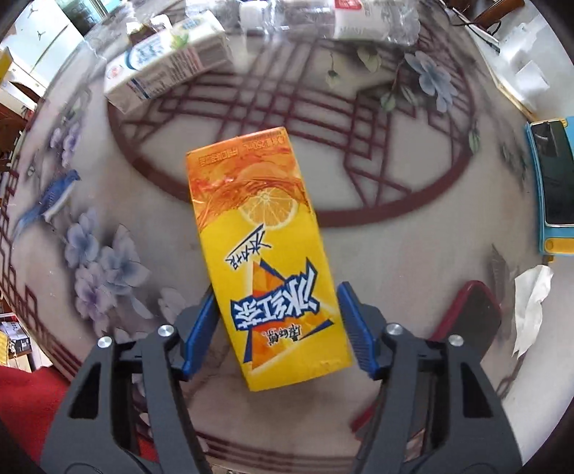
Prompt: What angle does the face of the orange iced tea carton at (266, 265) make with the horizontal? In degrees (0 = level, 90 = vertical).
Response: 3 deg

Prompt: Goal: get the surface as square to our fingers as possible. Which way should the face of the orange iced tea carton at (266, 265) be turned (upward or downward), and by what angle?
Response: turn it down by 22 deg

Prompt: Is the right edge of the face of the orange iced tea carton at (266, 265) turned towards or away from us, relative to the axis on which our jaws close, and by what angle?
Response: away by 2 deg

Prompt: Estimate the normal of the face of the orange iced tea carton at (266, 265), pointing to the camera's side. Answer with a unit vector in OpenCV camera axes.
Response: x=0.06, y=-0.10, z=-0.99

